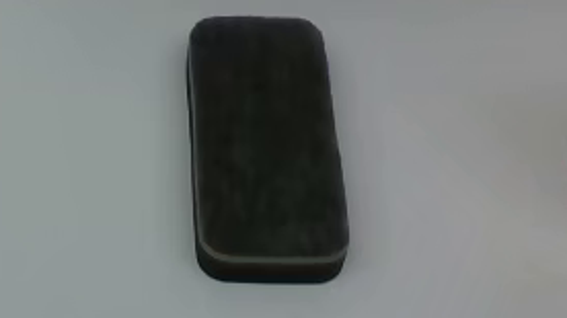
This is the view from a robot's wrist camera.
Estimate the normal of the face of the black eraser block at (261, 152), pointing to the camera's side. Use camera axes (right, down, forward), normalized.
[0.12, -0.60, -0.79]
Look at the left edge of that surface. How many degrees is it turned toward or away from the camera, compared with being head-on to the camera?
8 degrees toward the camera
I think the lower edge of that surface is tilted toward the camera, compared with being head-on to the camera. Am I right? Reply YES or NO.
YES
